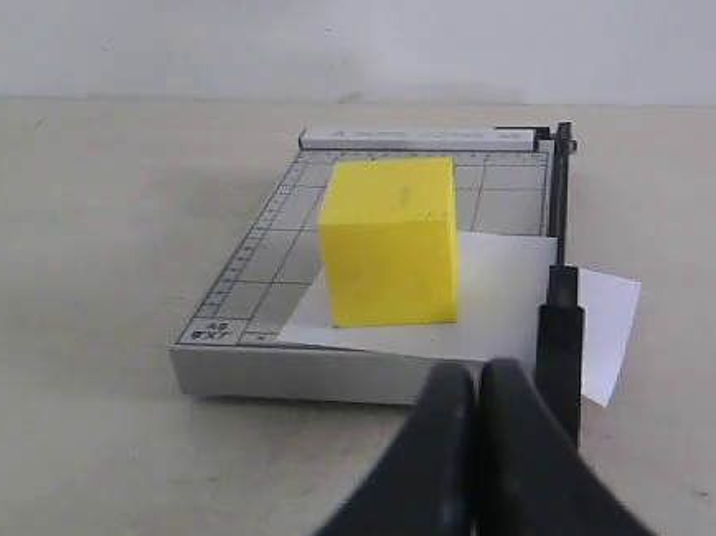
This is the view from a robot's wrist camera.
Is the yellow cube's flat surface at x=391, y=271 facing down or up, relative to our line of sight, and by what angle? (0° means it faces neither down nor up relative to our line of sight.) 36 degrees down
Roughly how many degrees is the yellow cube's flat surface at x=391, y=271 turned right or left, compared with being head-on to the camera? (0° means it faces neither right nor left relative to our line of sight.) 4 degrees left
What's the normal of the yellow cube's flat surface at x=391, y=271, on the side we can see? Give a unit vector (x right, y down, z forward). (-0.09, 0.58, -0.81)
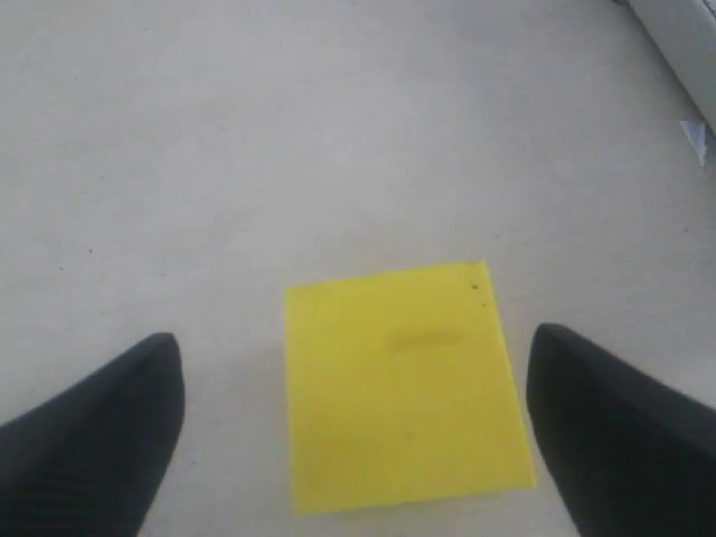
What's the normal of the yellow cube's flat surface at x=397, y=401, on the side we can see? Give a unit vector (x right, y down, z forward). (-0.10, -0.41, -0.91)
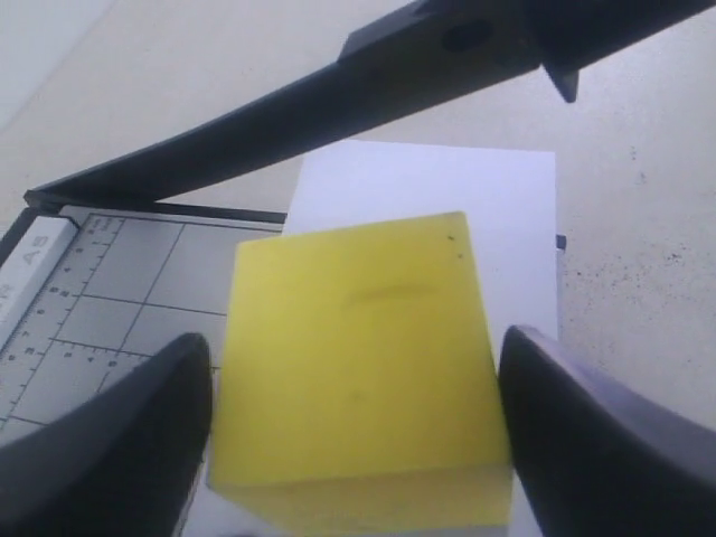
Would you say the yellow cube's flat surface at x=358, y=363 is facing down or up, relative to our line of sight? up
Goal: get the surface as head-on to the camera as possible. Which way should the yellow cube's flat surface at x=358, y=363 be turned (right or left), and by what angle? turn it 10 degrees right
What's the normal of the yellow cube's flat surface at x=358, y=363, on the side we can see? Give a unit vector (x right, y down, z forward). (-0.16, -0.61, -0.78)
